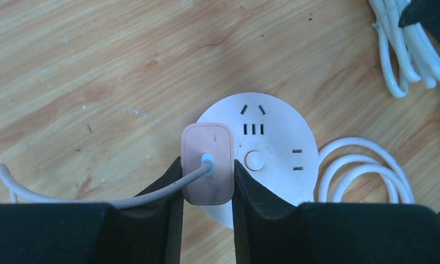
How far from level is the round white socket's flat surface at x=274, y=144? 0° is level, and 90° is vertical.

1°

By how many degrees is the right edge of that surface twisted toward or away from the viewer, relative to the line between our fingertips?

away by 11°

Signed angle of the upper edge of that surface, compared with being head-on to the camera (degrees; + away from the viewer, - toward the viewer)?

4

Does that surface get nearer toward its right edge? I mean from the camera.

no

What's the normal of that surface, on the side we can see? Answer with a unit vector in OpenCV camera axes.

(0.21, -0.11, -0.97)

